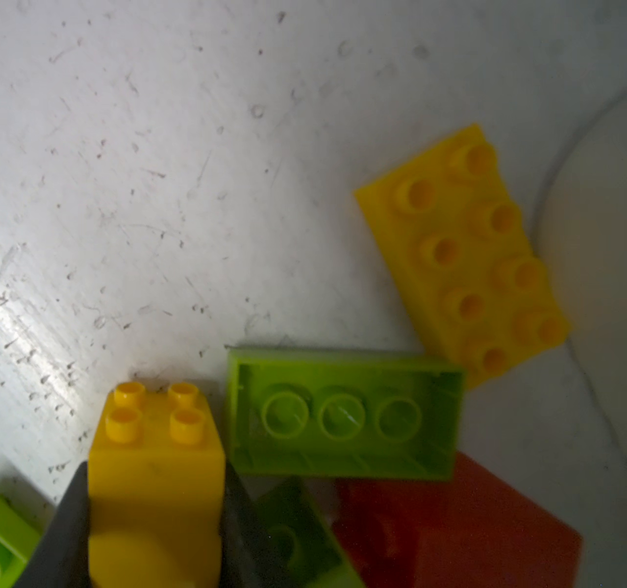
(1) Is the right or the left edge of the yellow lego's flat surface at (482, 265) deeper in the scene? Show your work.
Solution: Normal (right, down, forward): x=0.38, y=0.12, z=-0.92
Result: right
